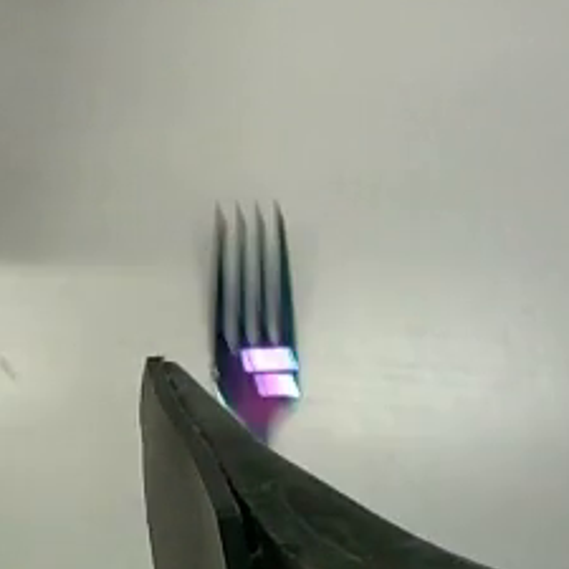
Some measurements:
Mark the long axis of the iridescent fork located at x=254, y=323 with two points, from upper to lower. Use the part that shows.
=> x=251, y=205 and x=256, y=443
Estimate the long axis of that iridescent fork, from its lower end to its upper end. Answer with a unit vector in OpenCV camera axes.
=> x=-0.02, y=-0.98, z=0.20
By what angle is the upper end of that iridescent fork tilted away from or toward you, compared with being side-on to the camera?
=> away by 9°
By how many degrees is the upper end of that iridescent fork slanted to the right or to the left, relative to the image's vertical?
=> left by 1°
